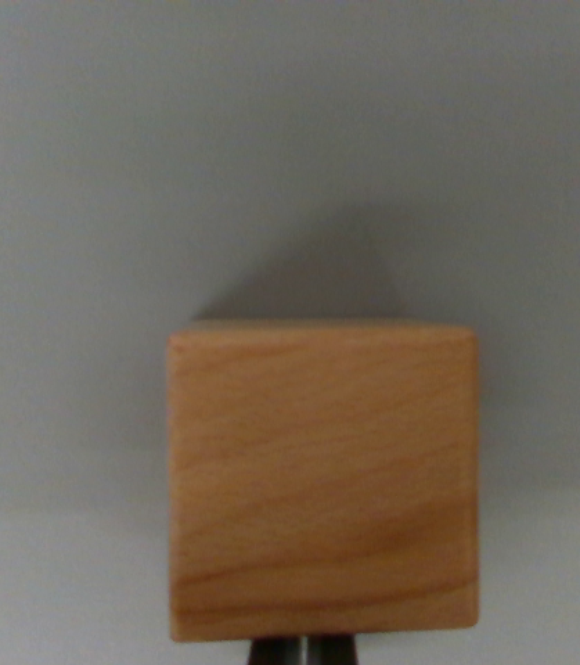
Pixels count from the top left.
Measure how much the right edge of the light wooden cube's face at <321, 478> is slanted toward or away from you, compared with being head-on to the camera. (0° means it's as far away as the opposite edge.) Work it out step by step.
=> Normal (right, down, forward): [0.03, 0.02, -1.00]
Result: Away by 4°.
